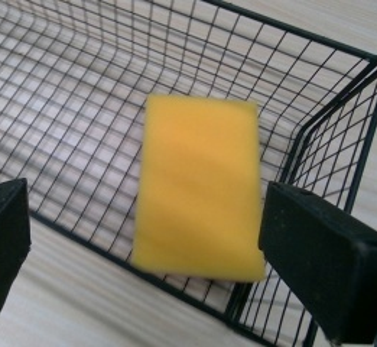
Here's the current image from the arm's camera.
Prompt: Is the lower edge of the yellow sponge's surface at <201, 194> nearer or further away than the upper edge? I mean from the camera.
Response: Nearer

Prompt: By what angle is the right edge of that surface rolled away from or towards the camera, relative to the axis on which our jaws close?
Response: 3 degrees towards

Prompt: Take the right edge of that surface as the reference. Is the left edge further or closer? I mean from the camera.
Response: Closer

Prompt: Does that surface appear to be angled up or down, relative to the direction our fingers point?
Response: Up

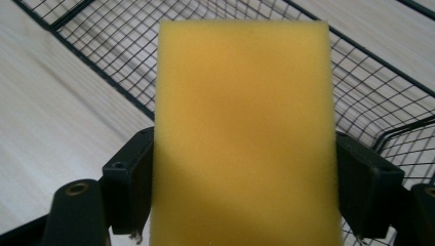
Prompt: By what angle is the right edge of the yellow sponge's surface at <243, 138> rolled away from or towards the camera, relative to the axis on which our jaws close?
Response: 0 degrees

